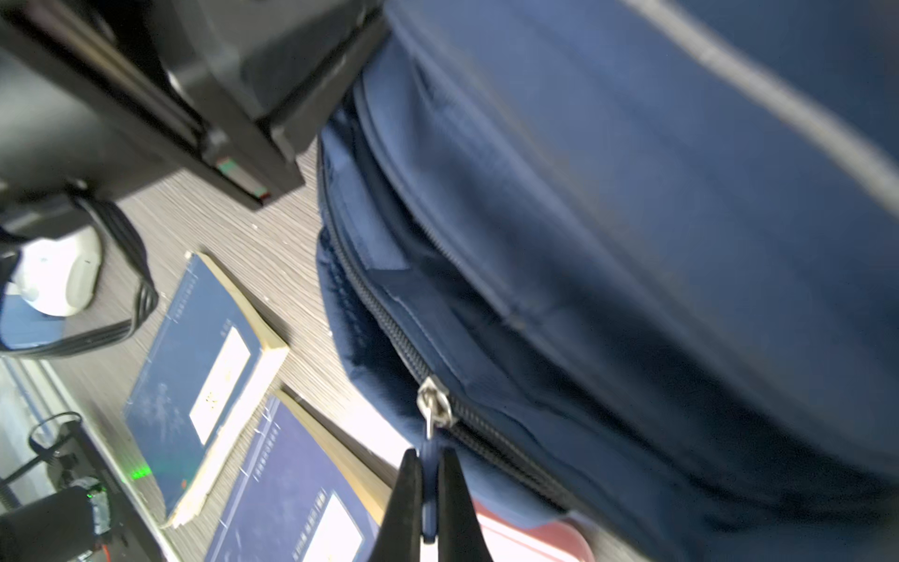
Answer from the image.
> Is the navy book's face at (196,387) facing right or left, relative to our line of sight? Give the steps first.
Normal (right, down, forward): [-0.40, -0.08, -0.91]
Result: Left
